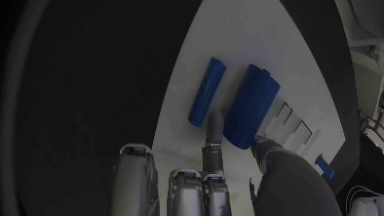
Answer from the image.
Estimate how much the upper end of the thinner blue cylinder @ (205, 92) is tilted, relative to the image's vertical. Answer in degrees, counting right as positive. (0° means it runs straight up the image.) 22
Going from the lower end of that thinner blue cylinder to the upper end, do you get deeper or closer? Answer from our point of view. closer
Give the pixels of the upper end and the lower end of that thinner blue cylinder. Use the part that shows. (219, 60) and (193, 125)
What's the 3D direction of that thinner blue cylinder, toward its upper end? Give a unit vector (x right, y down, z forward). (0.39, -0.88, -0.27)
